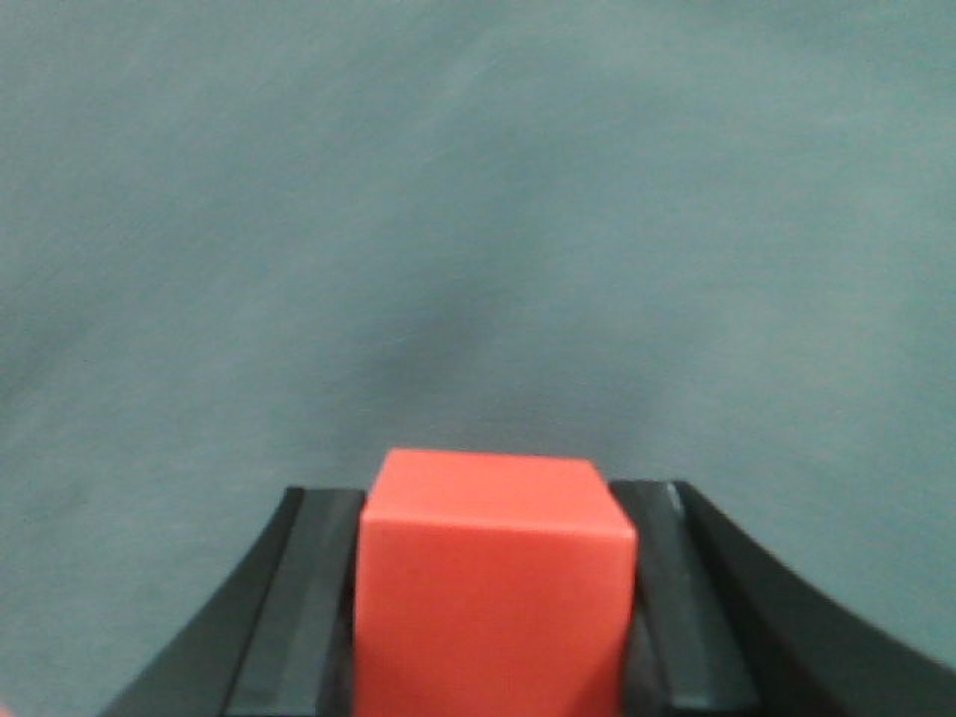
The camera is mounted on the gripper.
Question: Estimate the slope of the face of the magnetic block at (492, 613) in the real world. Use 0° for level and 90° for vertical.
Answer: 34 degrees

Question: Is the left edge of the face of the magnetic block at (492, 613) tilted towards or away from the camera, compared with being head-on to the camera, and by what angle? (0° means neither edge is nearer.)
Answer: 2 degrees away

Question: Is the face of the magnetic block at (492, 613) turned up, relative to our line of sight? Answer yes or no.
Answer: no

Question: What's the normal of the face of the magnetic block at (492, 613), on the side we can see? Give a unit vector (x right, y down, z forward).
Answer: (-0.05, 0.19, -0.98)

